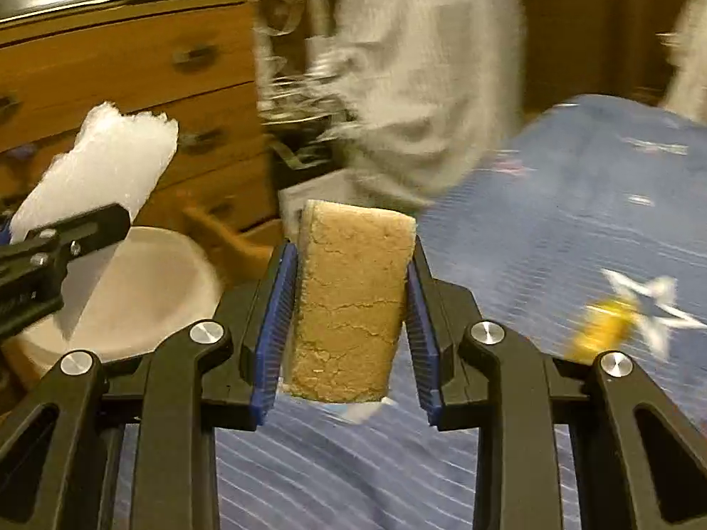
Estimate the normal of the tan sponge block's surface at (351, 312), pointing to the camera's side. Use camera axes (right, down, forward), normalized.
(0.11, 0.10, -0.99)

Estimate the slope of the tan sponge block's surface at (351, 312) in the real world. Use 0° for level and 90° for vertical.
57°

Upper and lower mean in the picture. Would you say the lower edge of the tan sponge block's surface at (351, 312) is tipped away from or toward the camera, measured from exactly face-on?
away from the camera

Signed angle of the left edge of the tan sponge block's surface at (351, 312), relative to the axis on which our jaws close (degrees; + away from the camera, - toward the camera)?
-6

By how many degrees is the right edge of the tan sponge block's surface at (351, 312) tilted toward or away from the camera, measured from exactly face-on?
6° away from the camera

